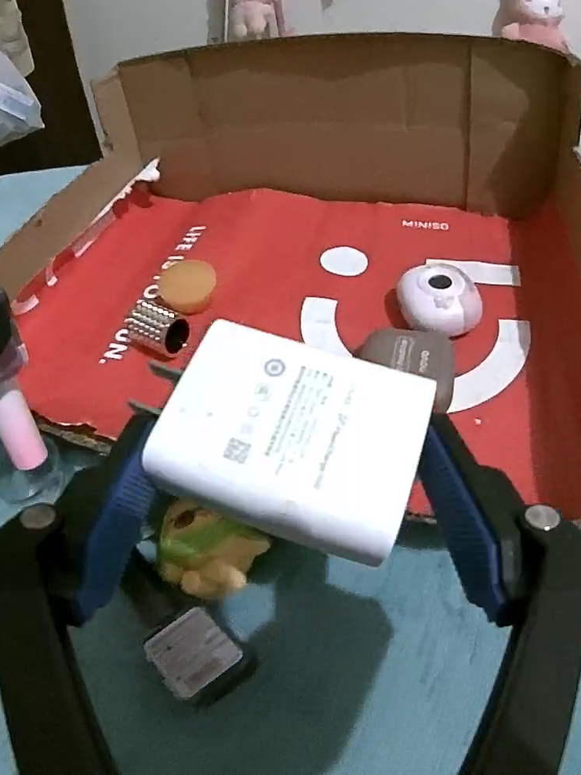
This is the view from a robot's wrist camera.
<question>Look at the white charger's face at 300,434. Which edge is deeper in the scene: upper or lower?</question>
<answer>upper</answer>
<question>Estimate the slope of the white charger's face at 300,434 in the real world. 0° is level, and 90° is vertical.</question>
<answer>10 deg</answer>
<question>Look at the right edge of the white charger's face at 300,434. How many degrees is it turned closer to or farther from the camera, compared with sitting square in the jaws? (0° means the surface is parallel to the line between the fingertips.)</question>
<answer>3 deg closer</answer>
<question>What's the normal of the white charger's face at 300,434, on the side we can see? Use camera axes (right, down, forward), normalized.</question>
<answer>x=-0.04, y=-0.47, z=-0.88</answer>
